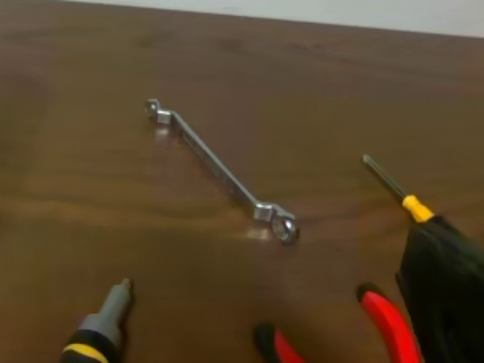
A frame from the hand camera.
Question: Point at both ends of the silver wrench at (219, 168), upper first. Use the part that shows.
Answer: (151, 98) and (293, 243)

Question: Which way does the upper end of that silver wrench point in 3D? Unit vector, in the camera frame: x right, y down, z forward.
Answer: x=-0.61, y=-0.60, z=0.52

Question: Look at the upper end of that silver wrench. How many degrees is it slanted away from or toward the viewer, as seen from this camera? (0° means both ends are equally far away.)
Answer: 35° away

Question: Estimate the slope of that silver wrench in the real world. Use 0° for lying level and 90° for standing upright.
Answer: 0°

